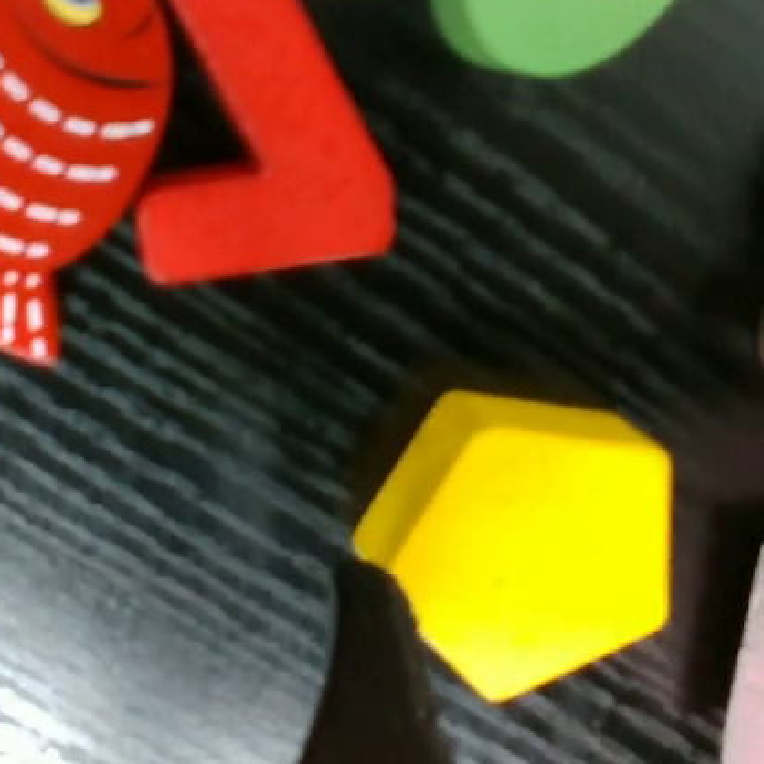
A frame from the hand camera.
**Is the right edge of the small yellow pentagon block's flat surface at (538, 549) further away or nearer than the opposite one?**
Further away

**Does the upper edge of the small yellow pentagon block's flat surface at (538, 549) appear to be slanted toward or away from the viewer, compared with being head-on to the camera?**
Toward

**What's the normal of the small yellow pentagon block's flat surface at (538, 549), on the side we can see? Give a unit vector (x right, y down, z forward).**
[0.23, 0.31, -0.92]

